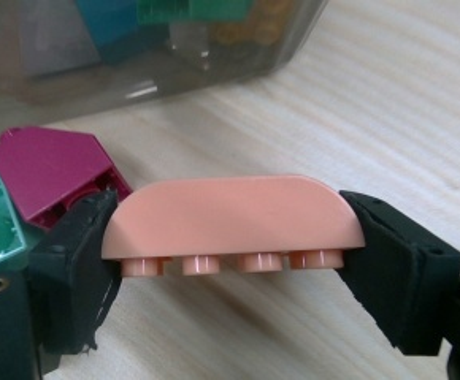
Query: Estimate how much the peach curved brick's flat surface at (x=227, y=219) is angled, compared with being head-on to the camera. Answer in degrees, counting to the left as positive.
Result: -3
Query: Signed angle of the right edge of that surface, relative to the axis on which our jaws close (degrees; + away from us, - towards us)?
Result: -2
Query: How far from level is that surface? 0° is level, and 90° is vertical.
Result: 6°
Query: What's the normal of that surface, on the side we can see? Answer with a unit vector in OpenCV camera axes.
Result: (0.06, -0.20, -0.98)
